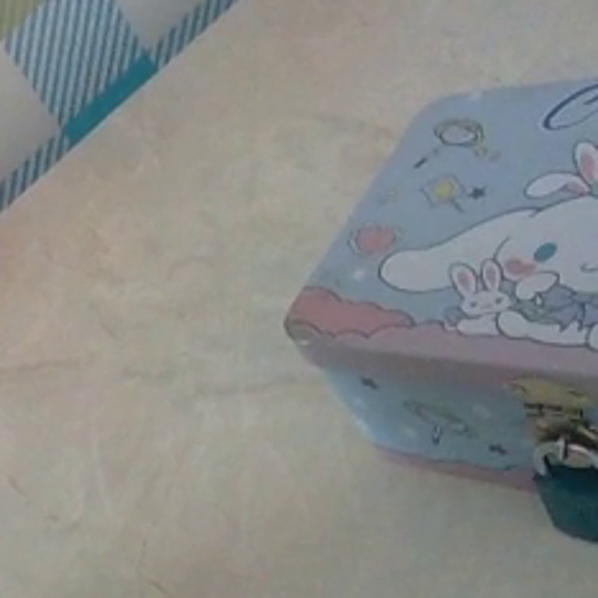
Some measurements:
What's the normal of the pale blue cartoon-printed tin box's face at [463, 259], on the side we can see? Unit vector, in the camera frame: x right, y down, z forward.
[-0.37, -0.66, -0.65]

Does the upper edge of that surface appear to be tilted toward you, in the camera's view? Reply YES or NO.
NO

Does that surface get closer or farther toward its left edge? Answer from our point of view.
Farther

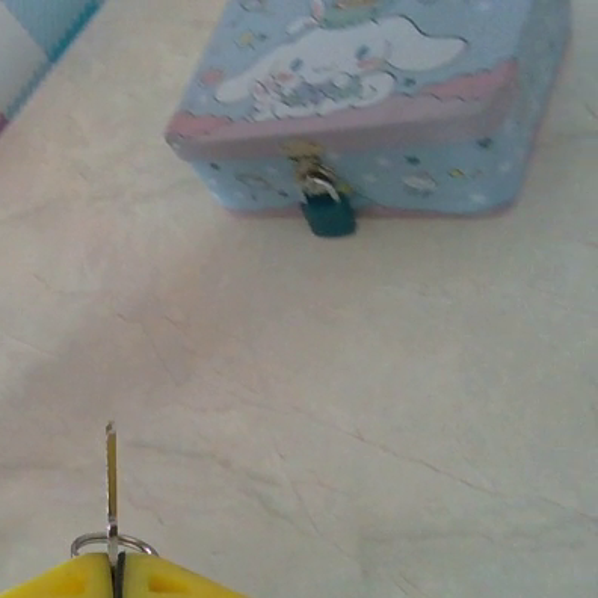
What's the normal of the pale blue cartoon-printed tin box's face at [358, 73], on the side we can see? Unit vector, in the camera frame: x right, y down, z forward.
[-0.35, -0.49, -0.80]

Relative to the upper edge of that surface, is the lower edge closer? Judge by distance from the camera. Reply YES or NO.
YES

